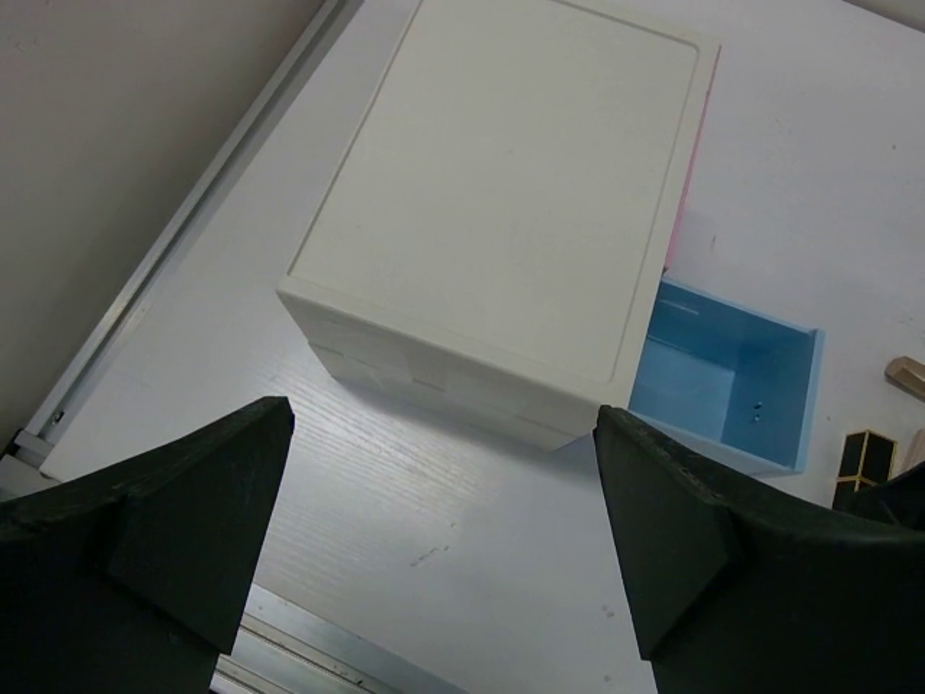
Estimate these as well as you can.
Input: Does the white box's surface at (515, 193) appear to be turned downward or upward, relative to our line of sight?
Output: Up.
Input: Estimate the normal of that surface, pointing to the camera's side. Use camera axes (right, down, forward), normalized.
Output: [0.06, -0.28, -0.96]
